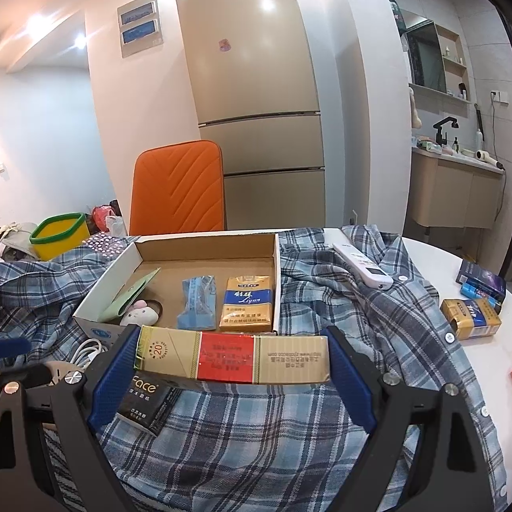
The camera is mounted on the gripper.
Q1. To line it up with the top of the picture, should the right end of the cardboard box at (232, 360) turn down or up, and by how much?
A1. turn it 1 degree up

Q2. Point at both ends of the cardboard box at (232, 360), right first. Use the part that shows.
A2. (329, 357) and (136, 352)

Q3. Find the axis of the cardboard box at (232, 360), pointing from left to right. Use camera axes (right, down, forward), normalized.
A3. [1.00, 0.01, 0.06]

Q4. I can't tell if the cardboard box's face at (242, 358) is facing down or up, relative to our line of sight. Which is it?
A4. up

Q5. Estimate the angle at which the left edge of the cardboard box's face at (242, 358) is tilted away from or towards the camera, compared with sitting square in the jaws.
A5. 1 degree away

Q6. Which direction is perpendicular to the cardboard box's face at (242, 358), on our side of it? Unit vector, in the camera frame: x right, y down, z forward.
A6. [0.06, -0.63, -0.78]

